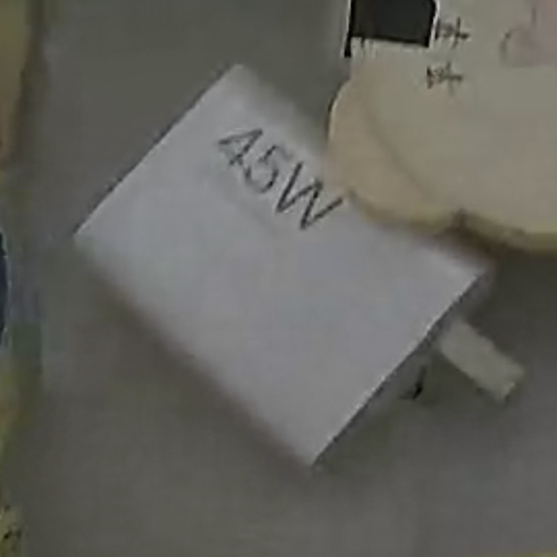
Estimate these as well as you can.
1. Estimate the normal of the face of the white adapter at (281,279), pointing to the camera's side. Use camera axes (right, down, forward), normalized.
[-0.19, -0.18, -0.96]
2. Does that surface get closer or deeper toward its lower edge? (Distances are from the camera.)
closer
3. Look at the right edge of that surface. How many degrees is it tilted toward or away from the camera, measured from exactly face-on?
11° toward
